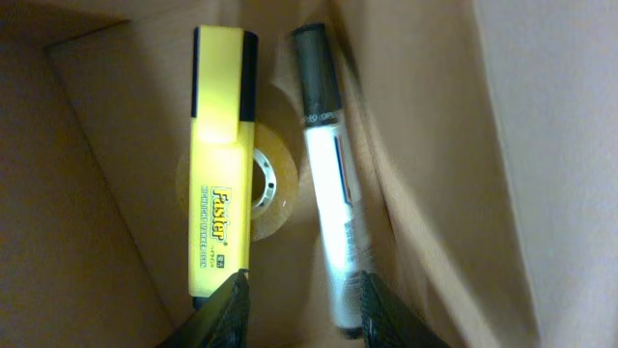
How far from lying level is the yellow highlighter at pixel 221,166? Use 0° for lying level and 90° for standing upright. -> 0°
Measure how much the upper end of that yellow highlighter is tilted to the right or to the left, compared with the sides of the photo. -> 1° to the right
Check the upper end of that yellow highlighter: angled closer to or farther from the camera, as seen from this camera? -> closer to the camera
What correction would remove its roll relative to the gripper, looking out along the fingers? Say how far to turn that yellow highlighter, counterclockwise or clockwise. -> turn it 3° counterclockwise
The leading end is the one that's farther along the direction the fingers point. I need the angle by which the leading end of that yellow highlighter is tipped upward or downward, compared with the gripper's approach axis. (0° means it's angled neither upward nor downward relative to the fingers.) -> 75° upward
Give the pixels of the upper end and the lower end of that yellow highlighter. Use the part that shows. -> 223,26 and 219,304
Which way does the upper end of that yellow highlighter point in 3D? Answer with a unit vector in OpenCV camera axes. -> [0.06, -0.98, -0.17]
